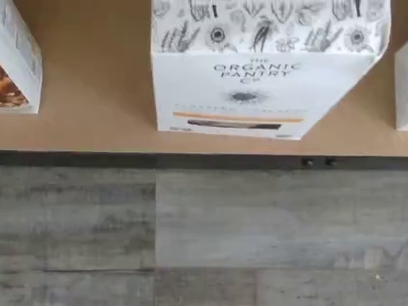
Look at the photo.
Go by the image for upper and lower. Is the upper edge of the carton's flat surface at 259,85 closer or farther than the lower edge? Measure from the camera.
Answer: closer
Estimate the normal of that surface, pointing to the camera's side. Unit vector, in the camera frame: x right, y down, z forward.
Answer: x=-0.03, y=0.97, z=-0.22
